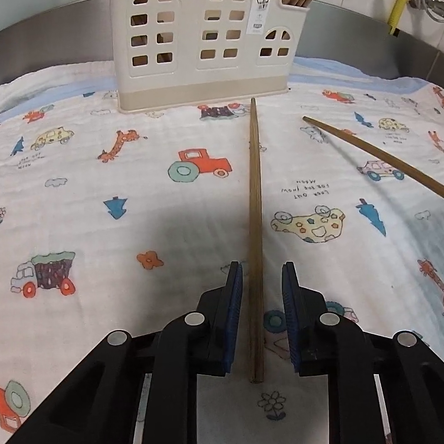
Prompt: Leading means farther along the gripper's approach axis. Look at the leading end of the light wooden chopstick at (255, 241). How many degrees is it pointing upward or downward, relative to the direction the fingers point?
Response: up by 37 degrees

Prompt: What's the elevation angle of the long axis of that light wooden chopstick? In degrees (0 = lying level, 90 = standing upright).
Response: 1 degree

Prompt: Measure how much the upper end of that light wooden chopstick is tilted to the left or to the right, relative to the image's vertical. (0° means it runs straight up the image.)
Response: left by 1 degree

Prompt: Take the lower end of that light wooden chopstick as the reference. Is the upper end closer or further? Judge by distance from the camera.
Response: further

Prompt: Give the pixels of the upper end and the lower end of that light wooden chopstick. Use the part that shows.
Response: (254, 98) and (257, 382)

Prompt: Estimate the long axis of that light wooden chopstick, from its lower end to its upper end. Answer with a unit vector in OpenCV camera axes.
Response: [0.07, -0.83, 0.55]

